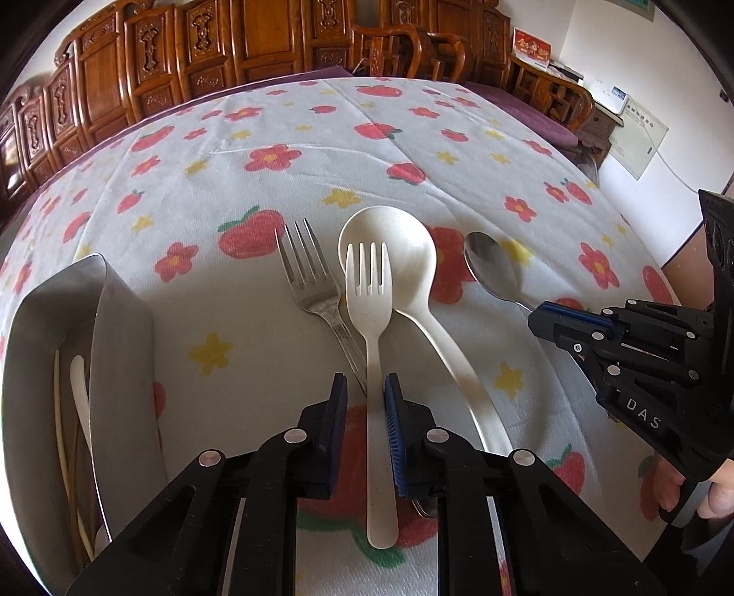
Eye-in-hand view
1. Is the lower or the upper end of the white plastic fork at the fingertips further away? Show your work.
Ends: upper x=365, y=243; lower x=384, y=548
Axis, lower to upper (right, down, forward): [-0.05, -0.86, 0.51]
Result: upper
